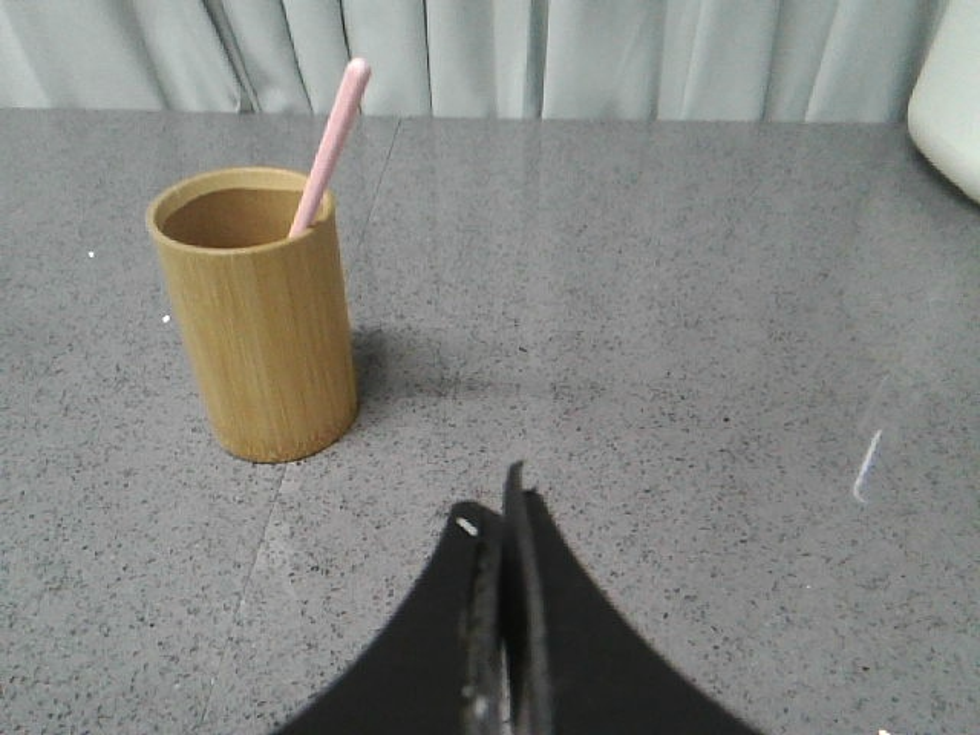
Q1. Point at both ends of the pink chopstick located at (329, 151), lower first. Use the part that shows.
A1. (295, 238) and (363, 59)

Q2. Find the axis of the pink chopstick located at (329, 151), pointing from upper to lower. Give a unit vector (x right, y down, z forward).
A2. x=-0.44, y=0.56, z=0.70

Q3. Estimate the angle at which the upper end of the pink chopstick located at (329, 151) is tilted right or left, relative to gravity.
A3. 24 deg right.

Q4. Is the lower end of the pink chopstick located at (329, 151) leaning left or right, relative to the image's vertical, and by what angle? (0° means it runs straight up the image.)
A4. 21 deg left.

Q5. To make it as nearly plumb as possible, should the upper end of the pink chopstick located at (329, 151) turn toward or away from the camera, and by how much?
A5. Turn it 16 deg away from the camera.

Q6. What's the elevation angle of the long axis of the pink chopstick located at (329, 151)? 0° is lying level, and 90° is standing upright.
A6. 62 deg.

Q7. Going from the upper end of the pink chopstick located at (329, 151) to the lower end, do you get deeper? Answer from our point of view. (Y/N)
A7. Y

